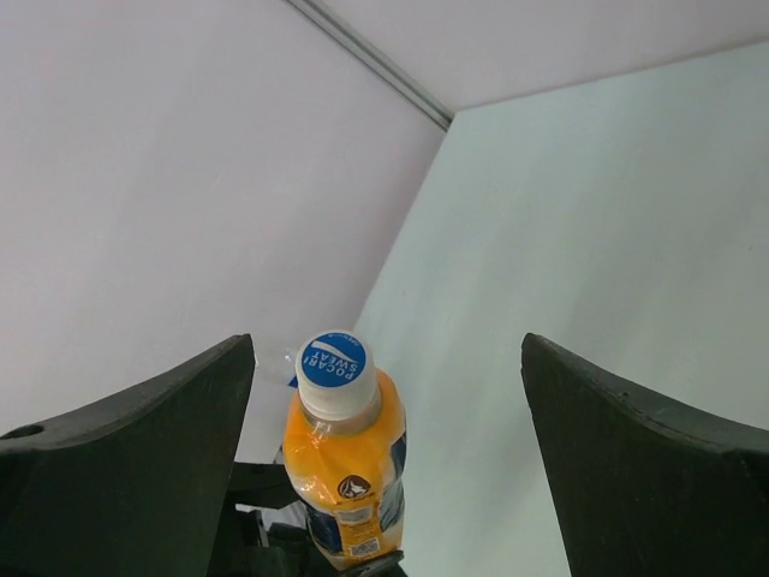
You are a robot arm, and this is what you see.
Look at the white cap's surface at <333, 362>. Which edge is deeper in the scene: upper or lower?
upper
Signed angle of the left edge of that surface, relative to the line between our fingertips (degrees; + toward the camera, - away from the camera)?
6
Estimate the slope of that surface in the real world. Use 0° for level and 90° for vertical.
55°
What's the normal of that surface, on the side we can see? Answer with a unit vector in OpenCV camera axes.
x=0.08, y=-0.56, z=-0.82
